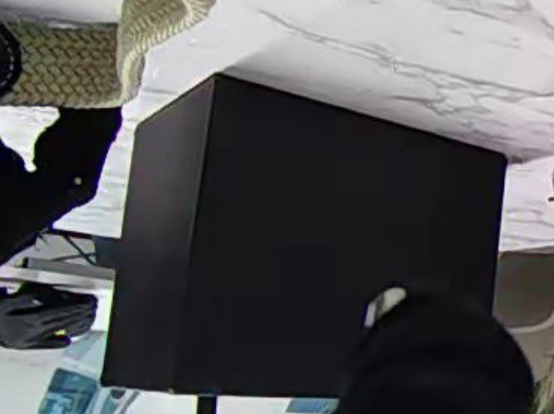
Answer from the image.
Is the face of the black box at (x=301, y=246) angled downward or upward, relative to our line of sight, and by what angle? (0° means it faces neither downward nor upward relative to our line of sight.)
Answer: 1 degree upward
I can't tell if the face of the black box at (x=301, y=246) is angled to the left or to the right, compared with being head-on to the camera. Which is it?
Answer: to the right
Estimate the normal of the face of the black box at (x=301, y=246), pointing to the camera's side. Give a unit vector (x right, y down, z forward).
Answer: (0.30, -0.05, -0.95)
